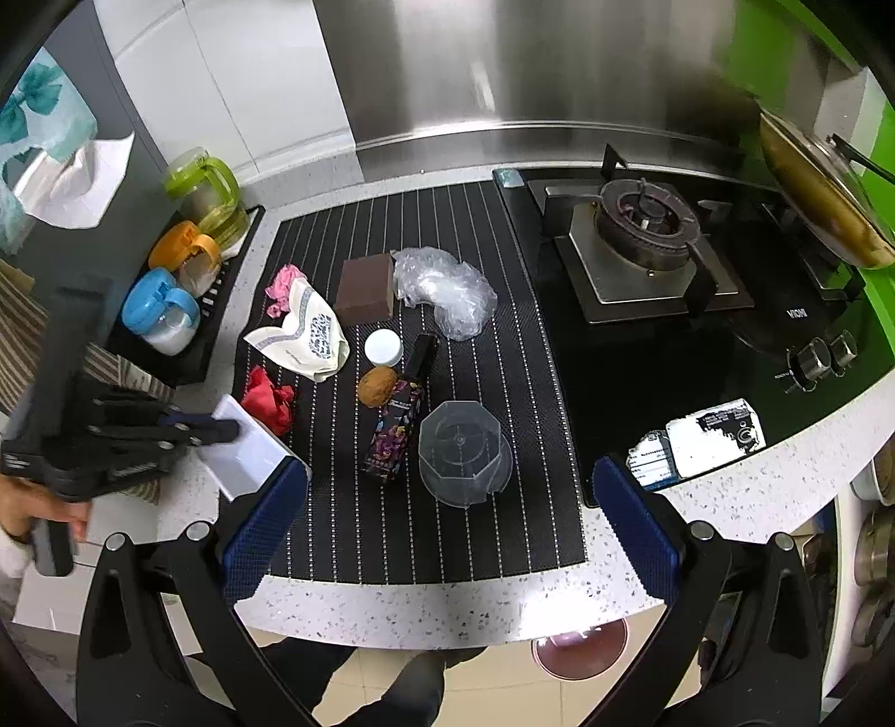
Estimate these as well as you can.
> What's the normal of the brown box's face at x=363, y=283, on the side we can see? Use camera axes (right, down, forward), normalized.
(-0.11, -0.56, -0.82)
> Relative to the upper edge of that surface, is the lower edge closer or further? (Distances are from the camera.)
Closer.
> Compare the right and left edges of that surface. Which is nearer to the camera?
Right.
